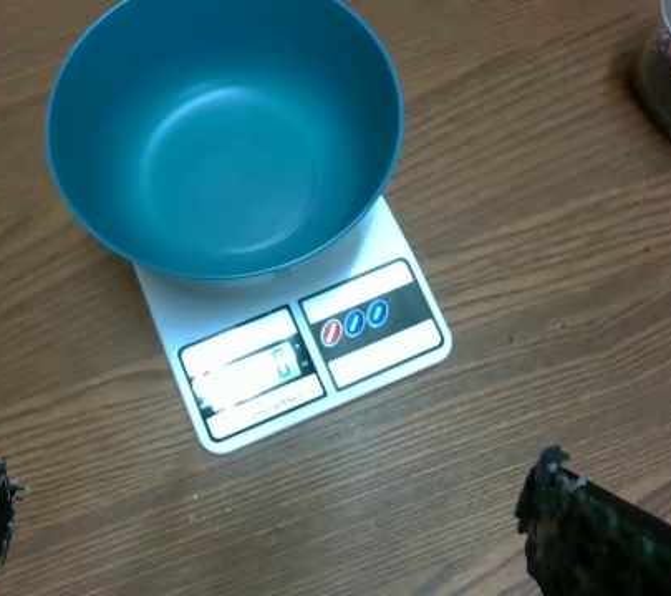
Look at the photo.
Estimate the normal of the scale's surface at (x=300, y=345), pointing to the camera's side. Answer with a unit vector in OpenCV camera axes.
[0.13, -0.19, -0.97]
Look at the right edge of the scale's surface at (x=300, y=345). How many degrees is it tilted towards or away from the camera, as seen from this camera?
Away by 4 degrees.
